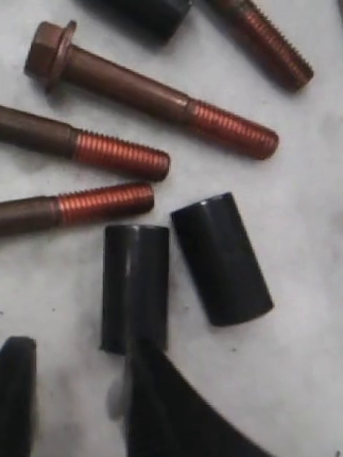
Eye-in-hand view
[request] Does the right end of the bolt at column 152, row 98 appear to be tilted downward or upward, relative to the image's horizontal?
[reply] down
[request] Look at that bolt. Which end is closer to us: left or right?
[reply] left
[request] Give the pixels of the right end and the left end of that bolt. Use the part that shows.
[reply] column 275, row 149 and column 30, row 48
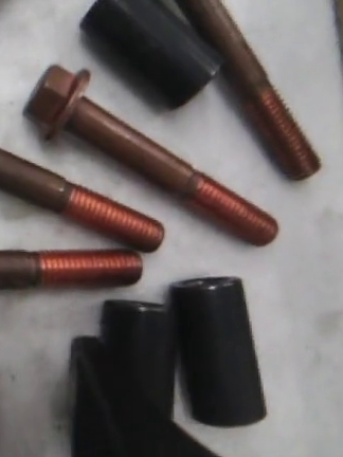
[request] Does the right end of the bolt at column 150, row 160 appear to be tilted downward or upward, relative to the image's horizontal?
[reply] down
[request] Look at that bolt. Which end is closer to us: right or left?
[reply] left
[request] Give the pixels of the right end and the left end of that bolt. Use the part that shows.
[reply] column 273, row 240 and column 36, row 85
